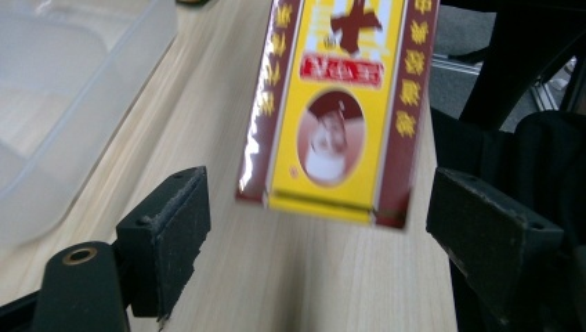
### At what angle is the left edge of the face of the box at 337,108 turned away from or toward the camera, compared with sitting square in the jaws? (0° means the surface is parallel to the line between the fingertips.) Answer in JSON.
{"direction": "away", "degrees": 3}

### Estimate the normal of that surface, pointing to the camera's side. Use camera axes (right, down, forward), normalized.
[-0.06, -0.03, -1.00]

